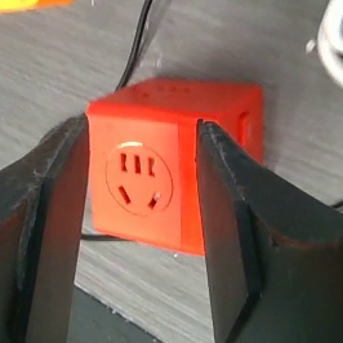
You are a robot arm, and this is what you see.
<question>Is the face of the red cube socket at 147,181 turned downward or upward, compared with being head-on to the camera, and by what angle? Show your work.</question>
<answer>Normal (right, down, forward): x=-0.43, y=0.33, z=-0.84
Result: down by 23 degrees</answer>
